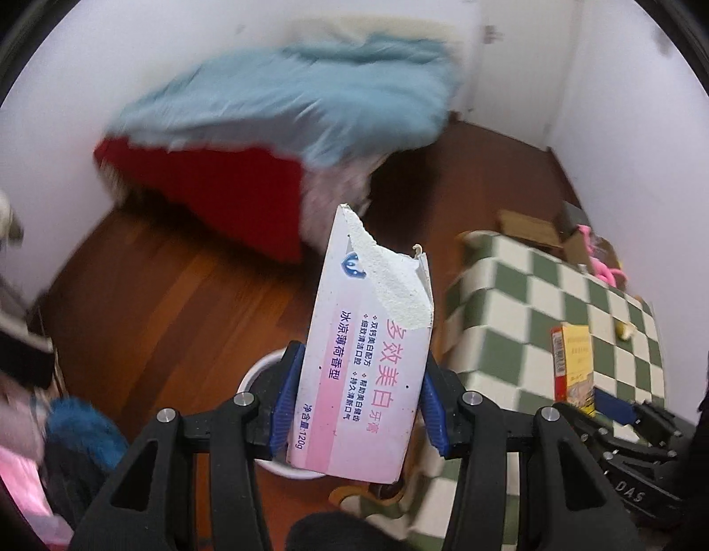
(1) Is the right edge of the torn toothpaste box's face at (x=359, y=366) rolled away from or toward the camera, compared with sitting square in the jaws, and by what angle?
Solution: toward by 7°
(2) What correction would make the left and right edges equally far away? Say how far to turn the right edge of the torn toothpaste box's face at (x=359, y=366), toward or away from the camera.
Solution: turn it away from the camera by 6°
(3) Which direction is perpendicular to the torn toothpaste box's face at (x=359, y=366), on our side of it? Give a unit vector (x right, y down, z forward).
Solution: x=-0.13, y=-0.34, z=-0.93
